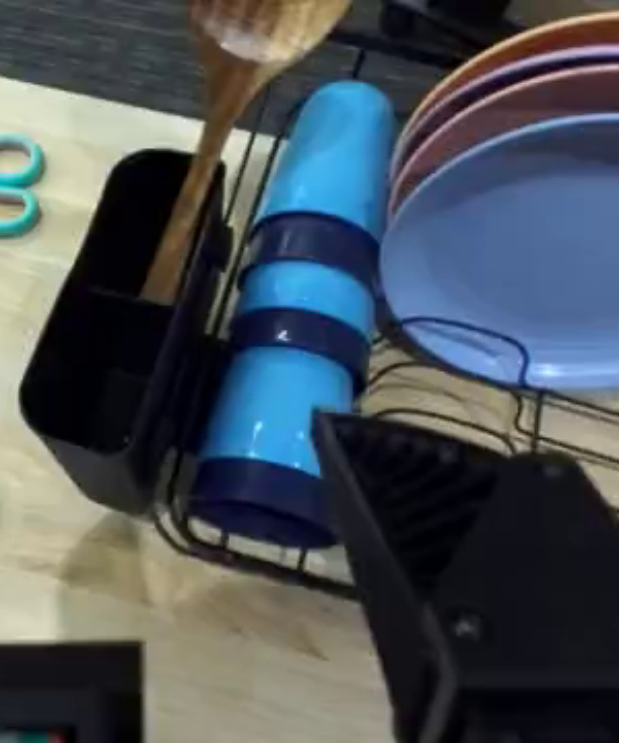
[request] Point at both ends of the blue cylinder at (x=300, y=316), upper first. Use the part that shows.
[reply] (x=353, y=82) and (x=250, y=537)
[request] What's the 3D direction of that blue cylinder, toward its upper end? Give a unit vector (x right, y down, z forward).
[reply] (0.19, -0.90, 0.40)
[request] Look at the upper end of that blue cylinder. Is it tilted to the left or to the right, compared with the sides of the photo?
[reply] right
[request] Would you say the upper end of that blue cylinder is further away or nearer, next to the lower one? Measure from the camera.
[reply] further away
